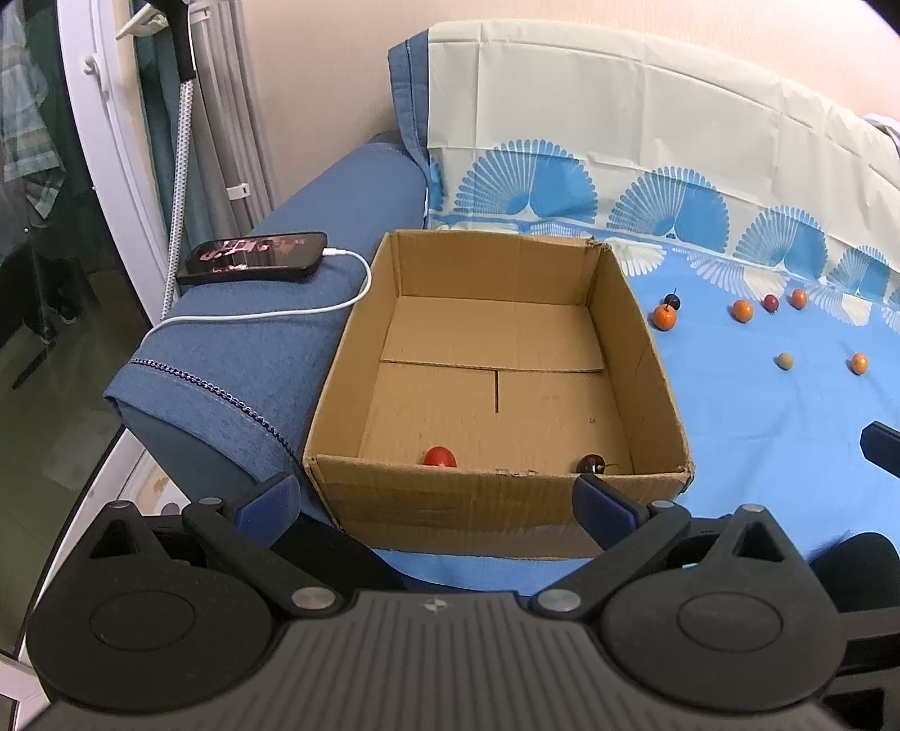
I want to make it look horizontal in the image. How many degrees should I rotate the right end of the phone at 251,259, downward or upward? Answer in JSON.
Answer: {"turn": "down", "degrees": 6}
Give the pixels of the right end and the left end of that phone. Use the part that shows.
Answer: 327,252 and 175,269
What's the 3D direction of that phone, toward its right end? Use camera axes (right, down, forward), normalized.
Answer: [0.99, -0.03, 0.10]
